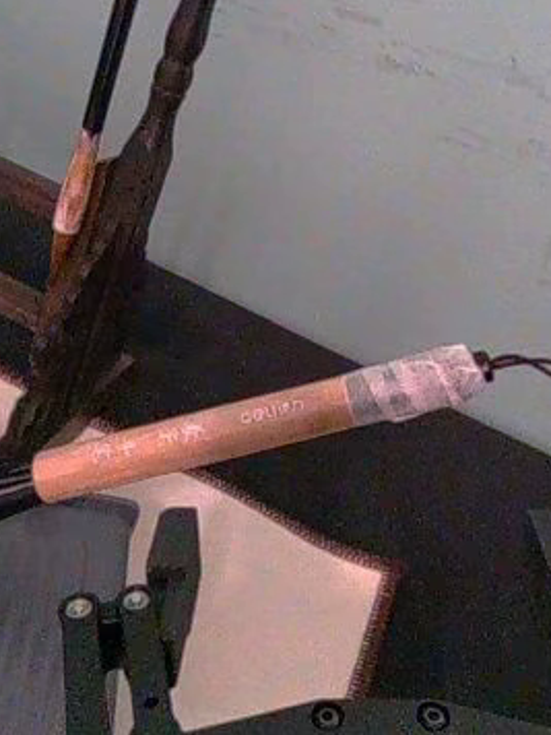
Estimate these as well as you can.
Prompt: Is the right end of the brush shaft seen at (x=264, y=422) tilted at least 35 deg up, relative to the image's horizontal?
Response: No.

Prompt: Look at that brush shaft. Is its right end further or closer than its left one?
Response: Closer.

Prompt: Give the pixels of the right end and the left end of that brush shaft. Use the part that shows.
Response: (x=481, y=368) and (x=33, y=479)

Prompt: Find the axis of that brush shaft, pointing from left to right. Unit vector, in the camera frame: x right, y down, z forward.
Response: x=0.96, y=-0.24, z=-0.15

